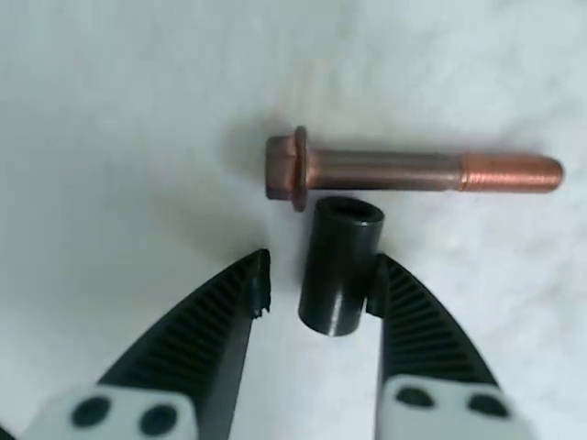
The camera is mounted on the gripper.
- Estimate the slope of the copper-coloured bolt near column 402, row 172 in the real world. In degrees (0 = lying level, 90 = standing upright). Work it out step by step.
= Ends: left column 265, row 169; right column 563, row 175
Axis, right to left (right, down, forward): [-1.00, -0.02, 0.00]
Up: [-0.08, 0.34, -0.94]
Result: 4°
